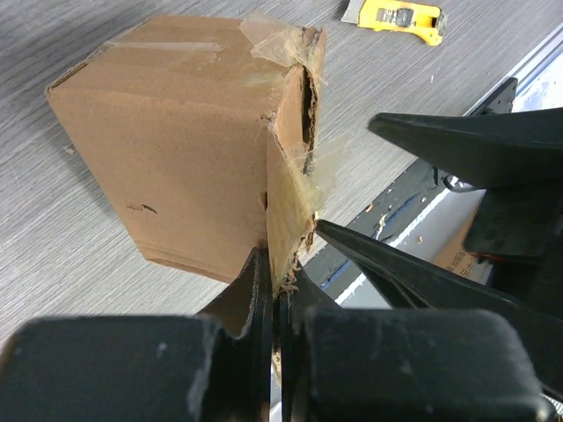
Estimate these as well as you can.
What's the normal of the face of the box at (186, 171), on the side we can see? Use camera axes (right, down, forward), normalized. [-0.31, 0.72, -0.62]
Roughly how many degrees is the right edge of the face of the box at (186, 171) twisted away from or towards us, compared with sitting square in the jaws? 19 degrees towards
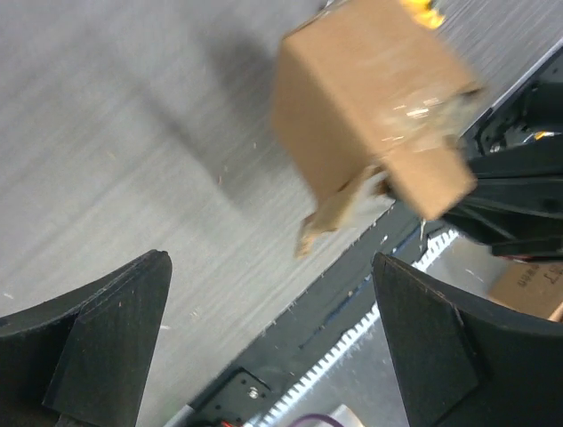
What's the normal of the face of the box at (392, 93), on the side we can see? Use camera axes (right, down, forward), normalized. [0.17, -0.13, -0.98]
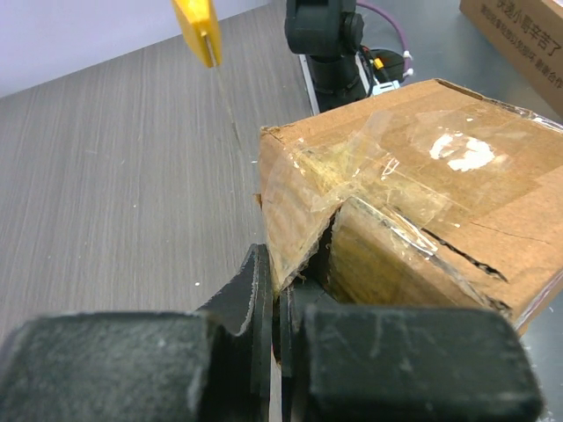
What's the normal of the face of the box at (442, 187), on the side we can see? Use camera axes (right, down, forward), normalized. [0.02, -0.72, -0.70]
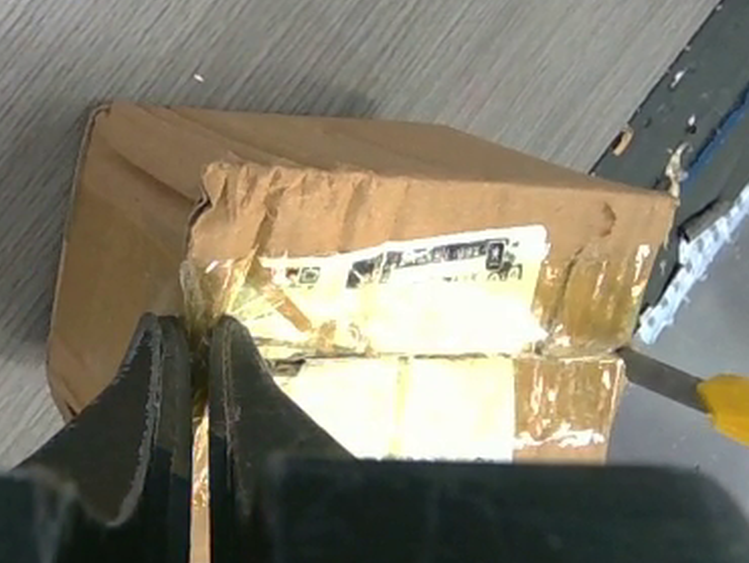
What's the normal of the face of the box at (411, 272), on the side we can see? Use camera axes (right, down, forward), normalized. [0.57, 0.36, -0.74]
